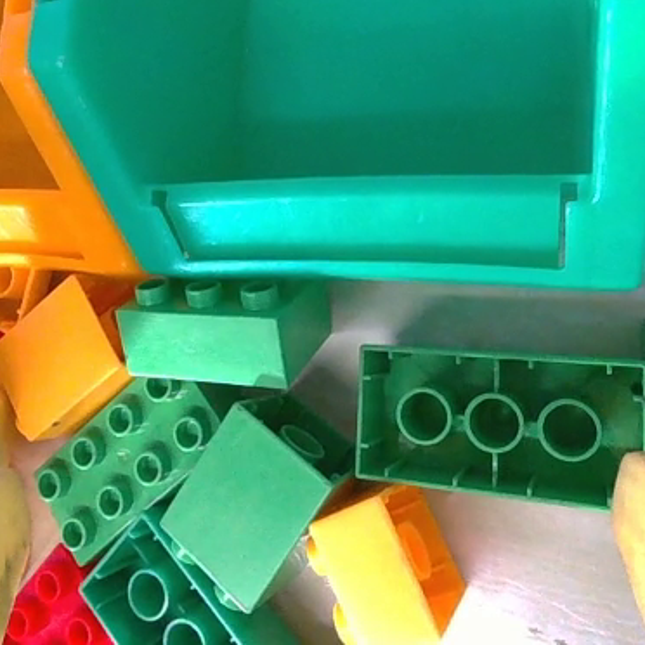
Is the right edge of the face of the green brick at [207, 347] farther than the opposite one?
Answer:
no
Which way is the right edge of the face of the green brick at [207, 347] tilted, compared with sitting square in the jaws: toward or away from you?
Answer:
toward me
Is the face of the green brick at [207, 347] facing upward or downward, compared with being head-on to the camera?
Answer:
downward
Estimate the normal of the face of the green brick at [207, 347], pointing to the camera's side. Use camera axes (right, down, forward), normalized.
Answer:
x=-0.34, y=0.37, z=-0.86
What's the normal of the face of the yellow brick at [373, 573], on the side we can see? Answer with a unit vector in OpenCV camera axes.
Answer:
x=-0.34, y=-0.03, z=-0.94
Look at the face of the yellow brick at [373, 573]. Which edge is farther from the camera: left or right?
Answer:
the left edge
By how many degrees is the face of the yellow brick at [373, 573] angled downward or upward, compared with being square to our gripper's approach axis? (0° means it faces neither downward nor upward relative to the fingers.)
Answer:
upward by 35°
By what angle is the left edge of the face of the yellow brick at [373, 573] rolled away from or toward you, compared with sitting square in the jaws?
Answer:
away from me by 20°
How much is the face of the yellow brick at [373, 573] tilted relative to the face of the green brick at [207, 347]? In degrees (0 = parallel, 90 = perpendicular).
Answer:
24°
